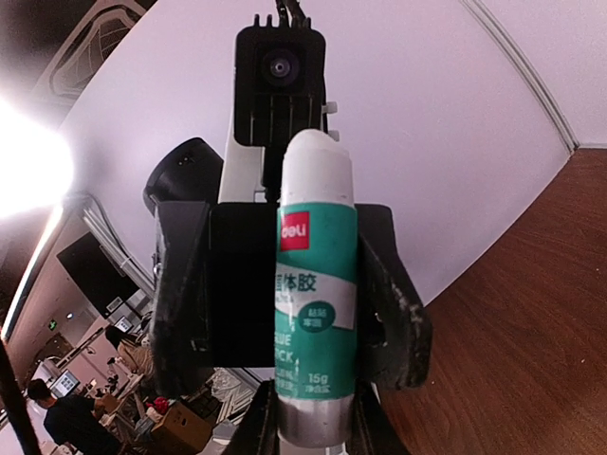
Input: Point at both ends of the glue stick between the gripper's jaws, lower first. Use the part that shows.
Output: (315, 447) and (315, 130)
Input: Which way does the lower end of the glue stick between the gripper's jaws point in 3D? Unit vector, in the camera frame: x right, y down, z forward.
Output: (0.00, 0.99, -0.17)
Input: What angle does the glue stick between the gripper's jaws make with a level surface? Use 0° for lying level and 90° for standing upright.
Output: 43 degrees
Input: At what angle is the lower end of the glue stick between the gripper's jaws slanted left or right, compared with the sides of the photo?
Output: 0 degrees
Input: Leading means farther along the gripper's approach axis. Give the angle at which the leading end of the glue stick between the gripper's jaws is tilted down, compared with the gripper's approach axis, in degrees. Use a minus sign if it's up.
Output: -56
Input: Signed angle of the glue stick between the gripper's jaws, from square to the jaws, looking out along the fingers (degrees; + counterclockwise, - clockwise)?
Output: -1
